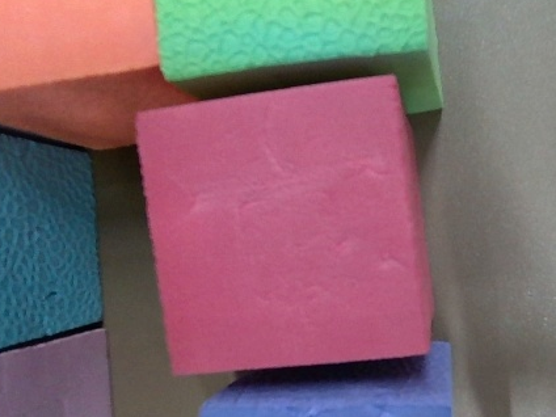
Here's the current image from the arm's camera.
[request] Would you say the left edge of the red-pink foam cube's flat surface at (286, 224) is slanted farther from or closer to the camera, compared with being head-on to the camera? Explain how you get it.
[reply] Normal (right, down, forward): [-0.30, -0.02, -0.95]
Result: farther
